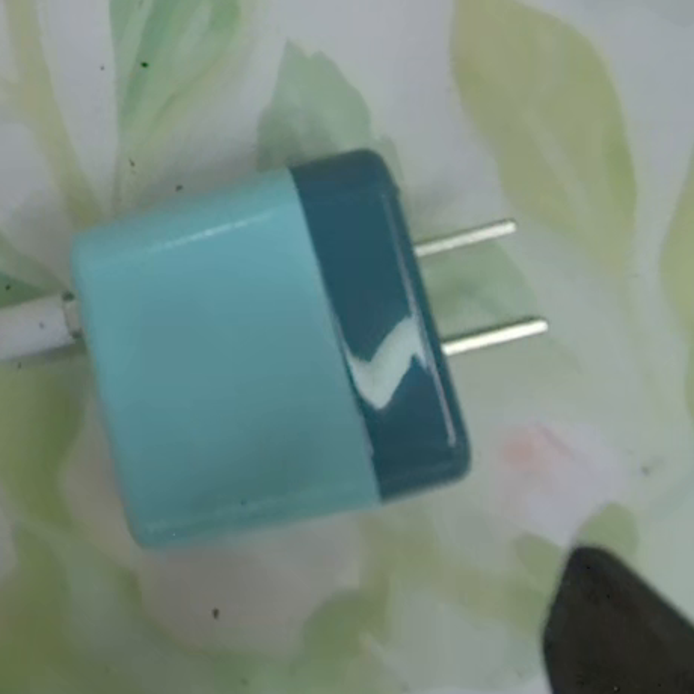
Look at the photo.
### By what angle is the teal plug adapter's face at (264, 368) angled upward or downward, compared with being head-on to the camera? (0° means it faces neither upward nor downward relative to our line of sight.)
Down by 10°

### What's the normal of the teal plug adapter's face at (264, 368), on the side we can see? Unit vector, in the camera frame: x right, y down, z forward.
(0.16, 0.15, -0.98)

